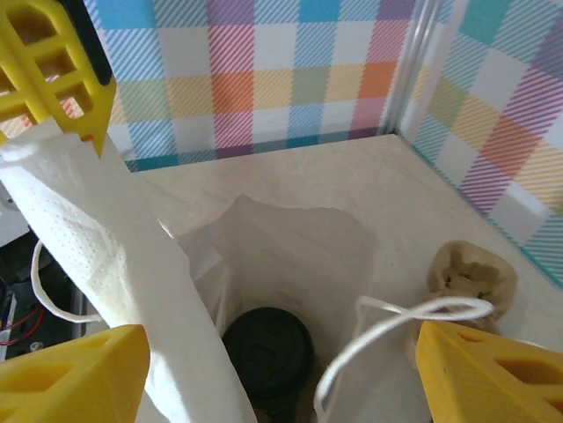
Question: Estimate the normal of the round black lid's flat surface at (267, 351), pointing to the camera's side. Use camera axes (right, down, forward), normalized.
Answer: x=-0.01, y=-0.68, z=-0.73

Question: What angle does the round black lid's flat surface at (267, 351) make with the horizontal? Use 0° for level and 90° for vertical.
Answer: 6°.

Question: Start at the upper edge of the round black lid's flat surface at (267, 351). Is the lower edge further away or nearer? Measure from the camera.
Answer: Nearer.

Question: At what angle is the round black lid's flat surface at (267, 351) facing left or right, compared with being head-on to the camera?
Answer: 3° left.

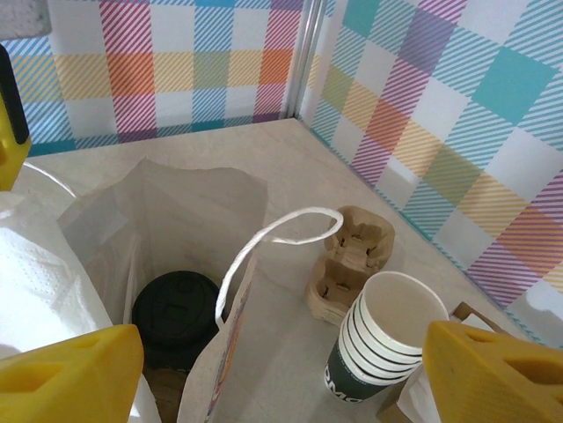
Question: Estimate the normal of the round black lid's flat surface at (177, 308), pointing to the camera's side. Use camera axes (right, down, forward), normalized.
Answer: x=0.13, y=-0.68, z=-0.73

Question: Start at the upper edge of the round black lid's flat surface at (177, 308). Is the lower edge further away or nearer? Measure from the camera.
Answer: Nearer.

